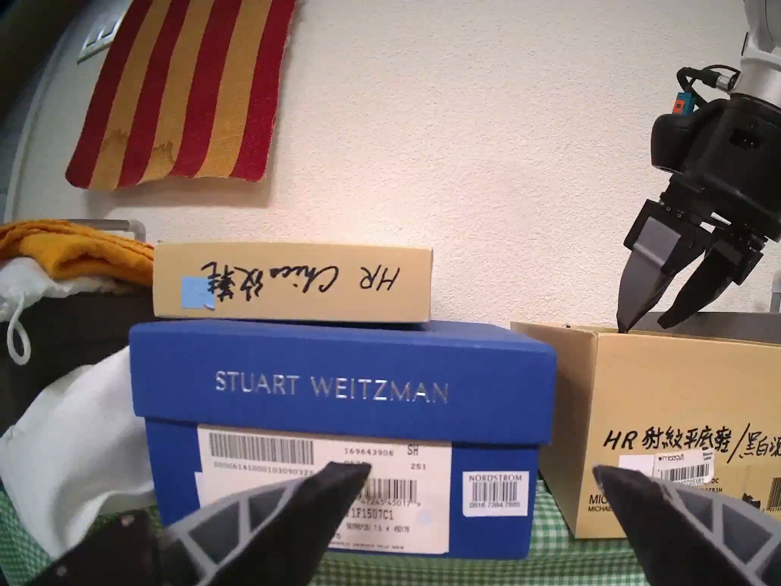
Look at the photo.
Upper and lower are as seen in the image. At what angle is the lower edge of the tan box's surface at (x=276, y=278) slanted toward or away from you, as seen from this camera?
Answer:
0°
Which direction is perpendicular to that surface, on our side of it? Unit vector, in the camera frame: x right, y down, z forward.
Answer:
(-0.06, 0.02, -1.00)
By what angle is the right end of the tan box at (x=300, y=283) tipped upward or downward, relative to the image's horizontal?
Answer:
2° down
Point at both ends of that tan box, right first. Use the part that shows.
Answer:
(x=431, y=291) and (x=153, y=280)
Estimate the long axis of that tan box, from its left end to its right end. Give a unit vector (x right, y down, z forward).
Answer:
(1.00, 0.05, -0.06)
